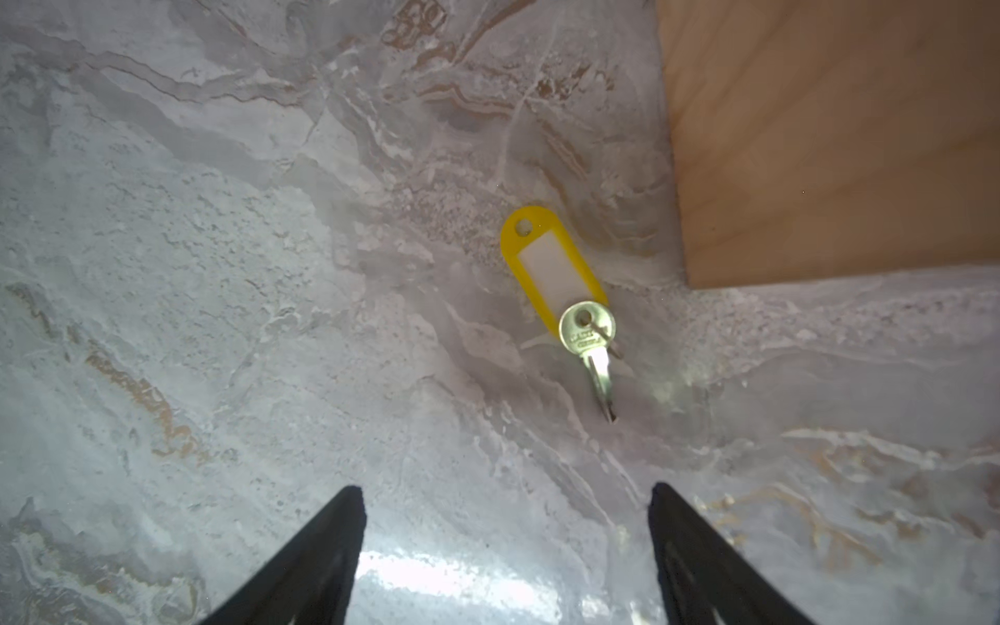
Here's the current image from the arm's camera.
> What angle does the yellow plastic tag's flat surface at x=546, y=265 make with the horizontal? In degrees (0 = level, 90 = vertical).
2°
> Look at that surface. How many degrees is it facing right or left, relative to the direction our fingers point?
13° left
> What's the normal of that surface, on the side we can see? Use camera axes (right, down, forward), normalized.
(-0.19, 0.02, -0.98)
